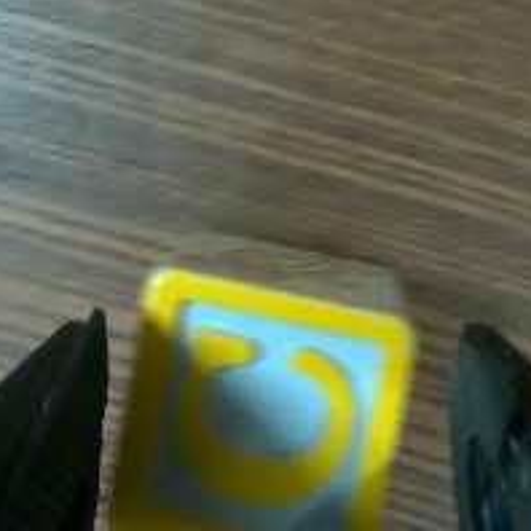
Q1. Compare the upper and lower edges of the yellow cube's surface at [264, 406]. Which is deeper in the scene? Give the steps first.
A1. Normal (right, down, forward): [-0.08, 0.18, -0.98]
Result: the lower edge

